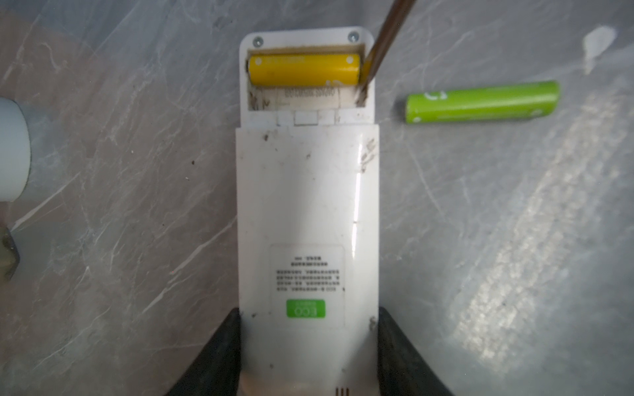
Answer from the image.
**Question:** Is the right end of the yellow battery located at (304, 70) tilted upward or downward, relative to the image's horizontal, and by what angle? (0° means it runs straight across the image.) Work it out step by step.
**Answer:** Ends: right (360, 68); left (248, 72)
Result: 2 degrees upward

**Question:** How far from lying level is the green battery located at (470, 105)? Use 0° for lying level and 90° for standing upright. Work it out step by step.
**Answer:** Ends: right (558, 98); left (405, 109)
Axis, left to right (right, down, forward): (0.96, 0.04, -0.27)
Up: (-0.32, 0.05, -0.95)
Result: 3 degrees

